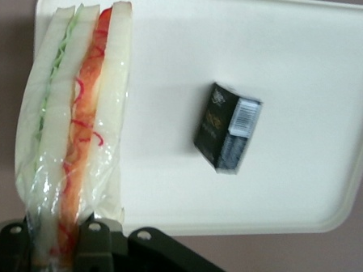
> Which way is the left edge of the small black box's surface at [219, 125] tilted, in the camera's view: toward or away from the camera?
away
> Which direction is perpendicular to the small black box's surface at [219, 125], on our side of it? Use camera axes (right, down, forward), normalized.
(-0.91, -0.12, -0.40)
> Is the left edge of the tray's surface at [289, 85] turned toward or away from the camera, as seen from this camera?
toward
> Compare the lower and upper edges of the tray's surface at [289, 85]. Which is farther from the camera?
lower
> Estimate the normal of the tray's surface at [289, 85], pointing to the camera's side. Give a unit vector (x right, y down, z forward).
(0.34, 0.38, -0.86)
